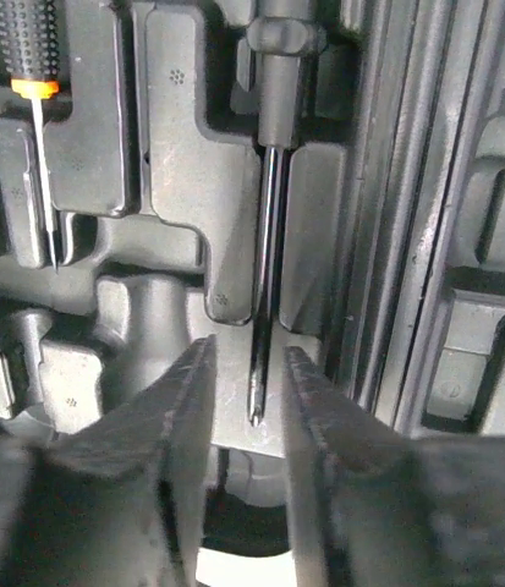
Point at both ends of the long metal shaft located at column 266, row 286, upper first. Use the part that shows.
column 279, row 147 and column 254, row 425
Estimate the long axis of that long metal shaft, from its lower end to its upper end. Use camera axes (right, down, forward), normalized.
[0.06, -0.86, -0.51]
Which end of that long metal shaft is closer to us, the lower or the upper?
The upper end
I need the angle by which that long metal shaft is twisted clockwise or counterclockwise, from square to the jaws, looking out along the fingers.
Clockwise by 4 degrees
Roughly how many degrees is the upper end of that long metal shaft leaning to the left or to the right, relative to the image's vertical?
To the right by 5 degrees
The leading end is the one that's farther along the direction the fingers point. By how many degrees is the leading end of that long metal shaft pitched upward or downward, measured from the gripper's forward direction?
Upward by 71 degrees
